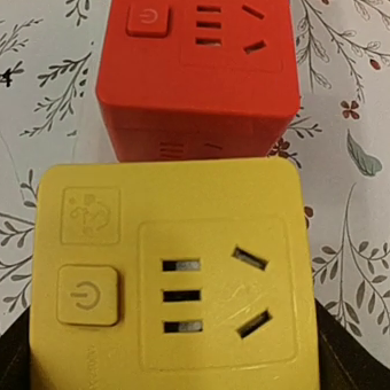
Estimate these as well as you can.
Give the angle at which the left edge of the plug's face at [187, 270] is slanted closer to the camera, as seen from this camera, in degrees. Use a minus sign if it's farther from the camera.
2
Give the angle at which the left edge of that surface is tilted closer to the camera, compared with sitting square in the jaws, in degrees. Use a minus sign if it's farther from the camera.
0
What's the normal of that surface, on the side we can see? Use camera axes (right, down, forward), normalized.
(0.05, -0.27, -0.96)
